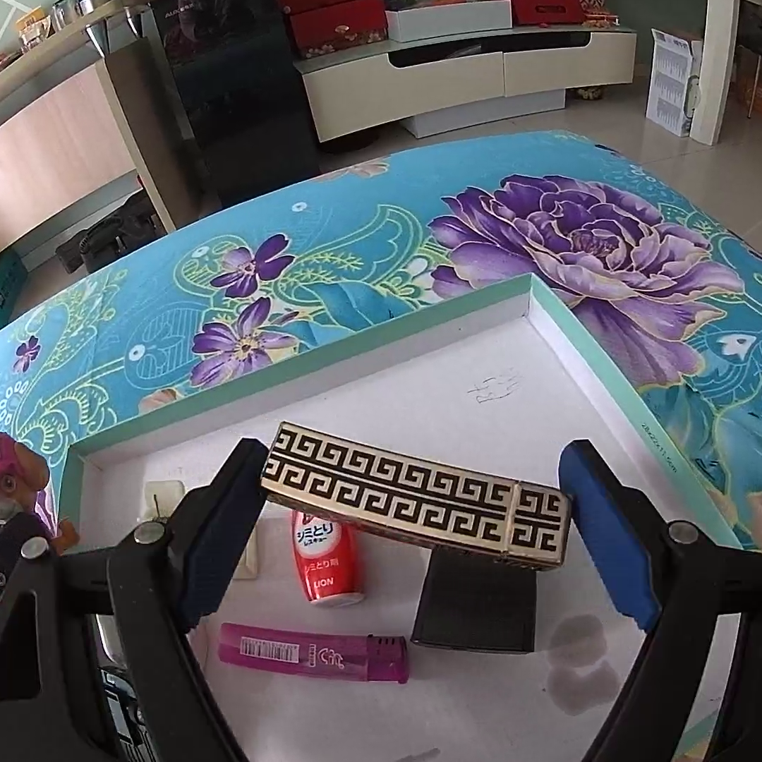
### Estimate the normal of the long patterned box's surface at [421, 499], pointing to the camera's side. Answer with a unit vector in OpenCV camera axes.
(-0.05, -0.50, -0.87)

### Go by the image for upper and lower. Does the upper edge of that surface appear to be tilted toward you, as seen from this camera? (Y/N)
N

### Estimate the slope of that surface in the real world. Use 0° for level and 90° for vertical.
10°

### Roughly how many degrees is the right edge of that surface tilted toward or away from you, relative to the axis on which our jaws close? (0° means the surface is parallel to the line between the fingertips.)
0°

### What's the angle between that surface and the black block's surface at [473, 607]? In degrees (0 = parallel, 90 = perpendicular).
11°

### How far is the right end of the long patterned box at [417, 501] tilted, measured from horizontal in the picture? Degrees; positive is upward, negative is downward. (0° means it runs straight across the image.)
-15

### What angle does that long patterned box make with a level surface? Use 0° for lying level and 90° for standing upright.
10°

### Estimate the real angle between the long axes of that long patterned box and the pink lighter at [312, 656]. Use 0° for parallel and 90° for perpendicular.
19°

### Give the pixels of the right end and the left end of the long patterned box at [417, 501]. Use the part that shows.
[571, 533] and [267, 454]

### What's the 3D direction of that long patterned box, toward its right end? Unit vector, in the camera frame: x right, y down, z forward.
(0.95, 0.24, -0.19)

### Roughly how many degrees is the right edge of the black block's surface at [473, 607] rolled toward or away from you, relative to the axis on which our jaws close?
Toward by 7°

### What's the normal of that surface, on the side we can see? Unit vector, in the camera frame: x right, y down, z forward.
(-0.17, -0.61, -0.77)

